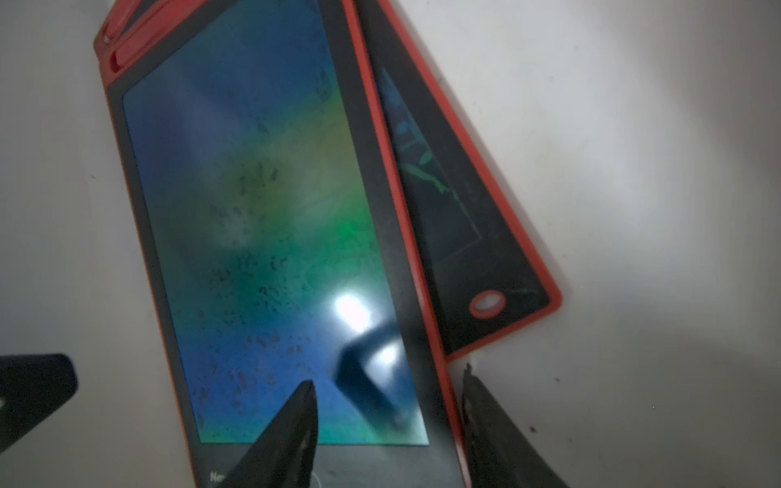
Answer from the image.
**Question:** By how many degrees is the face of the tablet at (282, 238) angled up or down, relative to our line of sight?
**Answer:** 5 degrees down.

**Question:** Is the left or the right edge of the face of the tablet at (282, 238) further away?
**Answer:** Left.

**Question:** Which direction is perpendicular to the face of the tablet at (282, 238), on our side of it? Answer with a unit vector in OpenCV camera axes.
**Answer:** x=-0.33, y=0.08, z=-0.94

